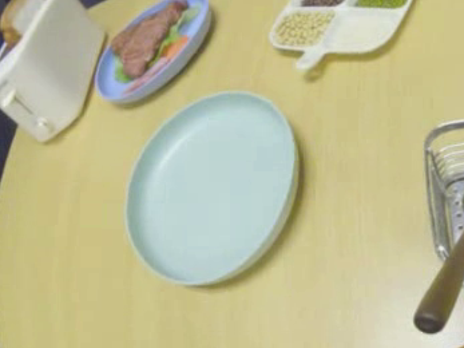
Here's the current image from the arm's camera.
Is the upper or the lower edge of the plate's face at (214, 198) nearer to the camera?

Lower

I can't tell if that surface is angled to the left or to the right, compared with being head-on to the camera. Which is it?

Left

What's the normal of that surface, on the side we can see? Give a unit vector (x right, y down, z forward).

[-0.53, -0.42, -0.74]

